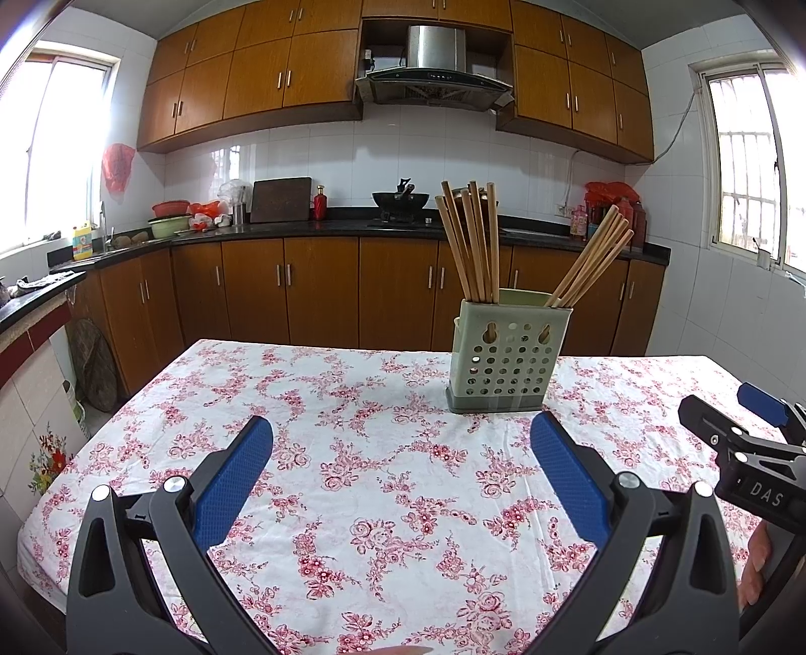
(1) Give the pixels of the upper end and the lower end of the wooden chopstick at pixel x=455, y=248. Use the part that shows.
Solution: x=439, y=195 and x=469, y=301
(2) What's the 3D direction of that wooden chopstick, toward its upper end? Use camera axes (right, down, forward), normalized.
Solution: [-0.33, -0.71, -0.63]
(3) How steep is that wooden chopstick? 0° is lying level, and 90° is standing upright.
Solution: 60 degrees.
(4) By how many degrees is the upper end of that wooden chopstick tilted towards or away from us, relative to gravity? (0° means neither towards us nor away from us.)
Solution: 24 degrees towards us.
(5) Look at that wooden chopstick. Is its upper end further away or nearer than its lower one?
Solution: Nearer.
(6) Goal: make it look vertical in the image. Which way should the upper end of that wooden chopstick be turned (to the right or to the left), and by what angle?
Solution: Turn it 16 degrees to the right.
